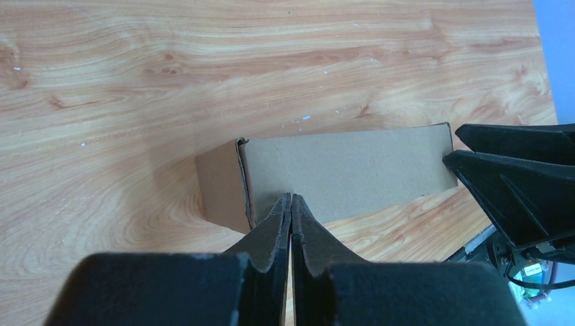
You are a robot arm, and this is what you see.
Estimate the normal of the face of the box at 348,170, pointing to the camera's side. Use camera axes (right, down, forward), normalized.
[0.47, -0.15, -0.87]
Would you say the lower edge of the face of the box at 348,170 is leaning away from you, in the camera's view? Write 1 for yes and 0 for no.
0
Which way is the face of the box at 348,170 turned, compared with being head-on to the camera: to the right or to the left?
to the right
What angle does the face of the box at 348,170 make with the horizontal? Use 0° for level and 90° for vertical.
4 degrees
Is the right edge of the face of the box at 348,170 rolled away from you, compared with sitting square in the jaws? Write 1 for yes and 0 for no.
1
